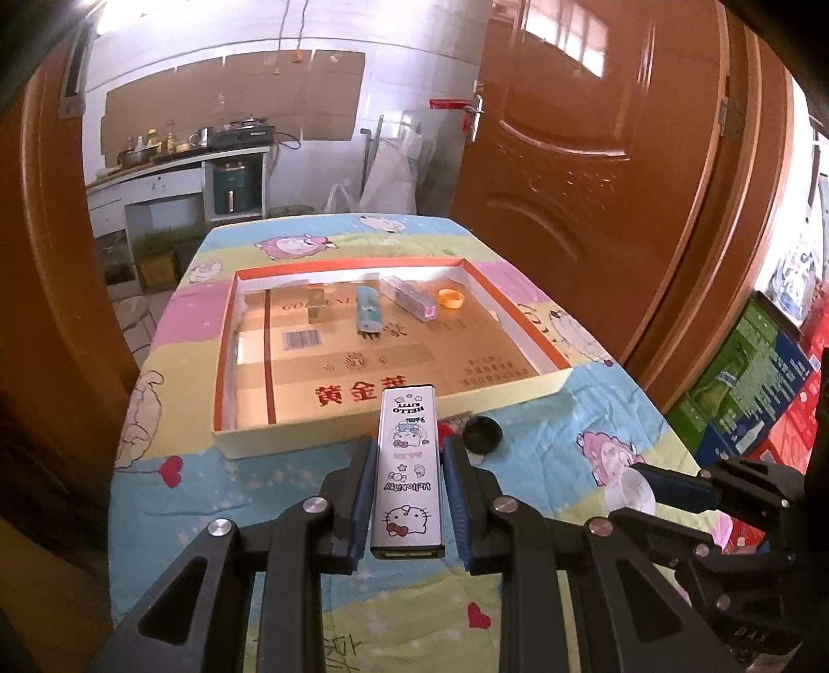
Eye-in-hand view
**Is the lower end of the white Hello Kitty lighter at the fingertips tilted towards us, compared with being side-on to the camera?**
Yes.

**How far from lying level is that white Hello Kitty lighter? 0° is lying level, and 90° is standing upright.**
2 degrees.

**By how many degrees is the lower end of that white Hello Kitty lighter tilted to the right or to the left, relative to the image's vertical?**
0 degrees.

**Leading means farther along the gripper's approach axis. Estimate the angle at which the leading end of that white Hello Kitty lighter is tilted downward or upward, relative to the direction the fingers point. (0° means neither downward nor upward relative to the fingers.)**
29 degrees up.

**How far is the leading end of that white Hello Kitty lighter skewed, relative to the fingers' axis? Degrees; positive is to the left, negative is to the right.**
0

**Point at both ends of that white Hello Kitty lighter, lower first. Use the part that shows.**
(407, 559) and (407, 384)

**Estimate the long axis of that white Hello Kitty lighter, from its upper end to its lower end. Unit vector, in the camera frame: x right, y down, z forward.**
[0.02, 0.64, -0.77]

